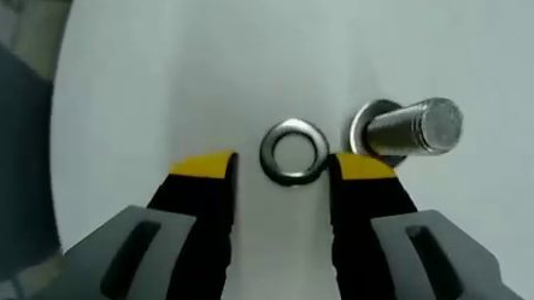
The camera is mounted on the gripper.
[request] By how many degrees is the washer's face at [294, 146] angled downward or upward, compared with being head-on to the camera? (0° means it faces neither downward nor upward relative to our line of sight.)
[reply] downward by 3 degrees
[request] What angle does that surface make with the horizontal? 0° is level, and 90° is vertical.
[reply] 2 degrees
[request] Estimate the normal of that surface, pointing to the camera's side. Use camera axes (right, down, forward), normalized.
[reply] (-0.05, 0.07, -1.00)
